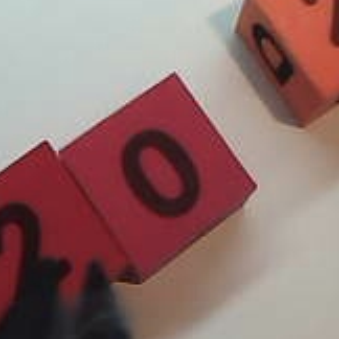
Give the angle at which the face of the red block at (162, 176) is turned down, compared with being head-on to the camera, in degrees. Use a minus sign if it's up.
-9
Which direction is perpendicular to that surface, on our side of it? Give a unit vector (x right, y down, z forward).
x=0.03, y=-0.16, z=-0.99
